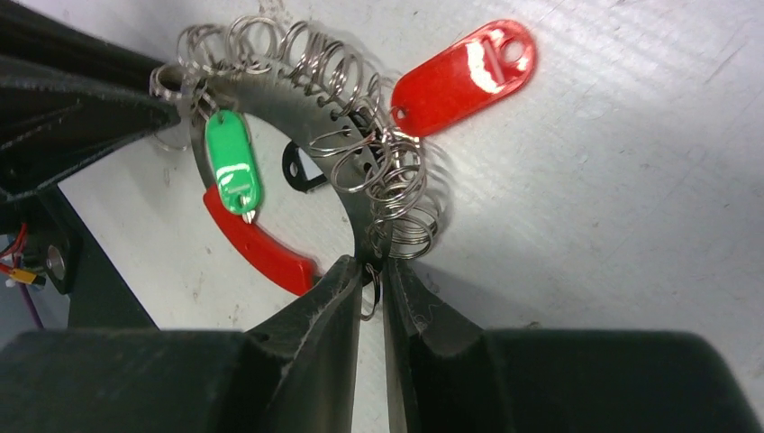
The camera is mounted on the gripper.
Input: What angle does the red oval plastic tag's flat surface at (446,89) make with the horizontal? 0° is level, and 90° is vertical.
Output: 2°
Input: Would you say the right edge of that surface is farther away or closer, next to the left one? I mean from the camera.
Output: closer
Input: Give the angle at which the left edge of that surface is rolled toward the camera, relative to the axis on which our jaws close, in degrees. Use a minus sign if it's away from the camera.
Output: -31
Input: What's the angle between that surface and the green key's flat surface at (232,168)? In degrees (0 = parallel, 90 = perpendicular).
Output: 16°
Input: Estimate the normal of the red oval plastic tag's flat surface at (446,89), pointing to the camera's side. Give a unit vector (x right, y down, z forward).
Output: [-0.51, 0.17, -0.84]
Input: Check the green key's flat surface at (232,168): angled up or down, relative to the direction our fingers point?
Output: up
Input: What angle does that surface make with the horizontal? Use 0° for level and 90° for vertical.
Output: 18°
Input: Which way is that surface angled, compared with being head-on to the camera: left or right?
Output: left
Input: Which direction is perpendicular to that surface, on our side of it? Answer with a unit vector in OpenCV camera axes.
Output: [-0.25, 0.18, -0.95]
